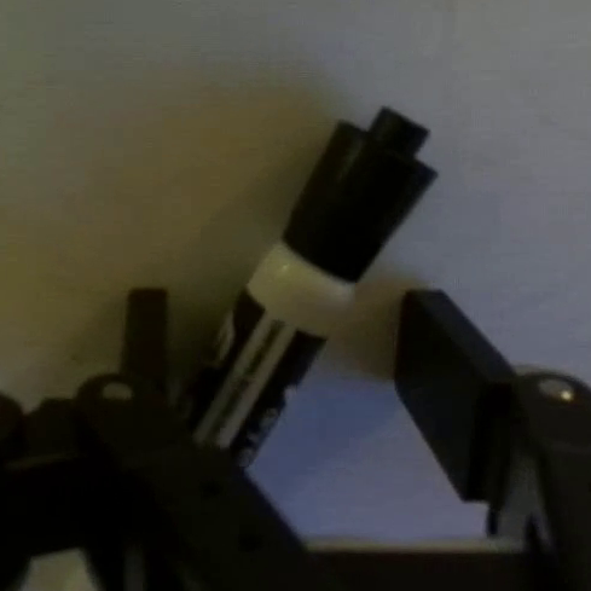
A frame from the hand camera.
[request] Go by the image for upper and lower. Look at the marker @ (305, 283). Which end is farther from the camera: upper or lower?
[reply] the lower end
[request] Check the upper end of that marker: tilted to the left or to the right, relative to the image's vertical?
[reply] to the right
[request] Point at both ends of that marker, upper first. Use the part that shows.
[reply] (402, 115) and (209, 448)
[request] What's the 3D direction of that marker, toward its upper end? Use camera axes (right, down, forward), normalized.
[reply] (0.48, -0.84, -0.25)
